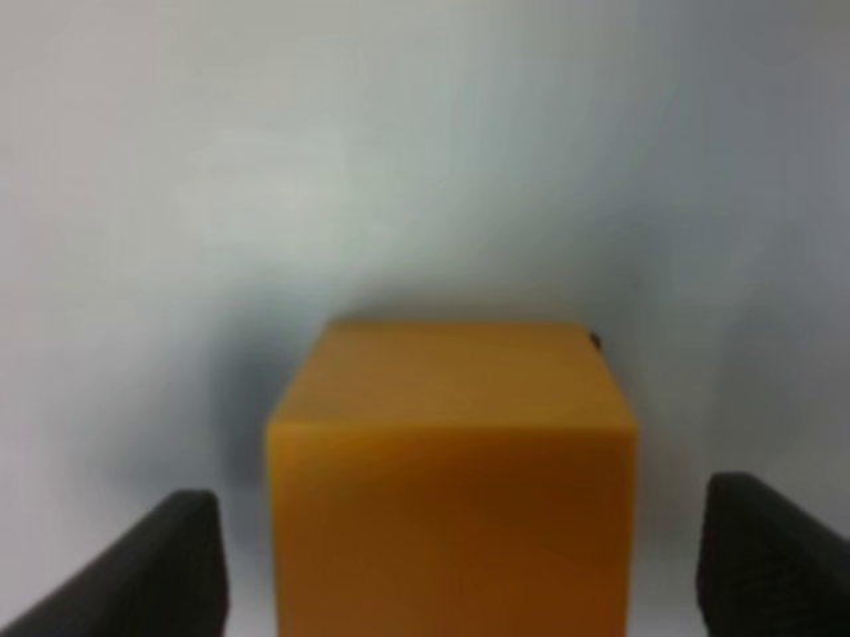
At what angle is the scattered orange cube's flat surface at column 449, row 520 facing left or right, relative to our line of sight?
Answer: 4 degrees right
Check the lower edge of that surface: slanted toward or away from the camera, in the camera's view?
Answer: away from the camera
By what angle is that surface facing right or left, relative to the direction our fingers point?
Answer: 1 degree right
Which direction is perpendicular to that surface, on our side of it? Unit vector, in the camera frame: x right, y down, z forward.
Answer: (0.04, 0.24, -0.97)
